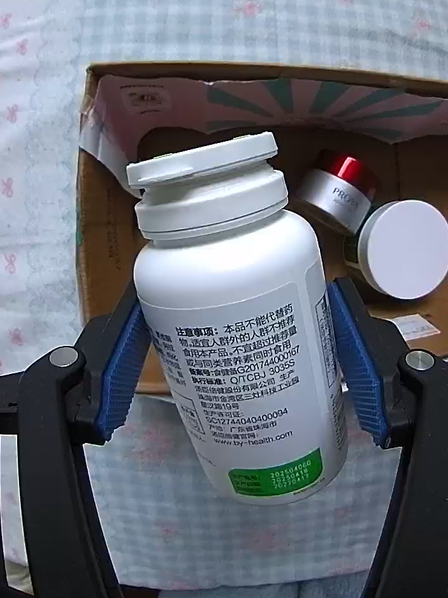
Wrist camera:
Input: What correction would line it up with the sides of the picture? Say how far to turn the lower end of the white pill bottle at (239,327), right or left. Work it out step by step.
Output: Ends: lower (287,502); upper (196,147)
Result: turn it 14 degrees left
